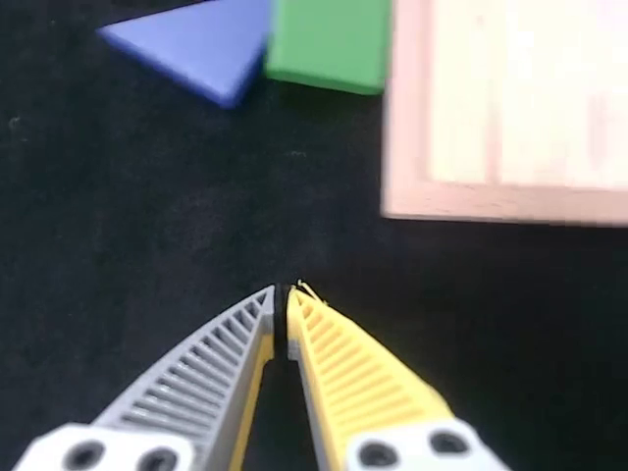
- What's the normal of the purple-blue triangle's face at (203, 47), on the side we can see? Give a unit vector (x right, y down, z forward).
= x=0.02, y=-0.13, z=-0.99
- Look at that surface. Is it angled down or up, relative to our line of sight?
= Up.
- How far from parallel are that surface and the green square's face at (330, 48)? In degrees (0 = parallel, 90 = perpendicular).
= 6 deg.
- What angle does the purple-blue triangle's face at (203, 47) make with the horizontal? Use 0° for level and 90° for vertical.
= 4 deg.
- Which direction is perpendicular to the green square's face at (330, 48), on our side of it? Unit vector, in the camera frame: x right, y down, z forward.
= x=0.10, y=-0.07, z=-0.99
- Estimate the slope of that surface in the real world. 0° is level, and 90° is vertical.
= 6 deg.
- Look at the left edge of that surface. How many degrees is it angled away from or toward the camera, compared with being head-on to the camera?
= 9 deg toward.
